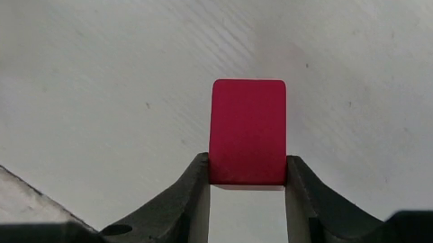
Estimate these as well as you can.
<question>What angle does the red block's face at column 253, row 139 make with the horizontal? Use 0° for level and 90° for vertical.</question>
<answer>34 deg</answer>
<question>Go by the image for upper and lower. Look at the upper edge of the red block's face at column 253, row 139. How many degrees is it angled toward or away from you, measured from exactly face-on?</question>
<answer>7 deg away</answer>
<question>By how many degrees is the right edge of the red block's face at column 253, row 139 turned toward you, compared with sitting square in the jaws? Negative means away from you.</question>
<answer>2</answer>
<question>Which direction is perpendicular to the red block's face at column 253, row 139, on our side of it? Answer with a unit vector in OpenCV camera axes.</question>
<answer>[-0.14, -0.18, -0.98]</answer>
